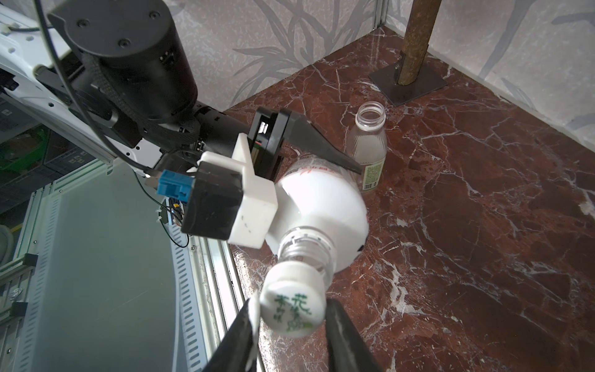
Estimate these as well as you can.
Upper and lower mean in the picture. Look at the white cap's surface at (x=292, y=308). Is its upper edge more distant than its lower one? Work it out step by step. Normal (right, down, forward): (-0.12, 0.25, -0.96)
Result: no
